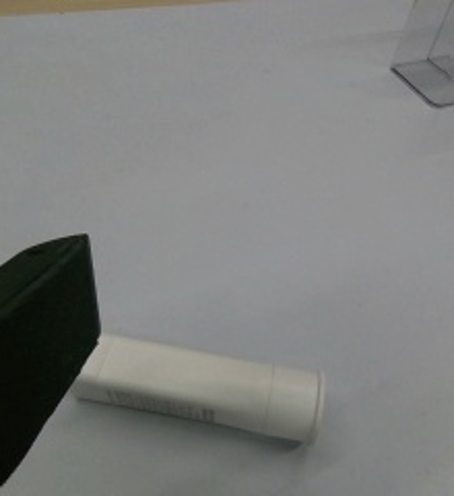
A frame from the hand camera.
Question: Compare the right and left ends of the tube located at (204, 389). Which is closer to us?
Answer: The right end.

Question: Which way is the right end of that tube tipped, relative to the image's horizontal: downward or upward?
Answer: Downward.

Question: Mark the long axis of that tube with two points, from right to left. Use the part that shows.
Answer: (322, 410) and (80, 365)

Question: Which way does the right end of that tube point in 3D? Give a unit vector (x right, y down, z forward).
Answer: [0.97, 0.16, -0.16]

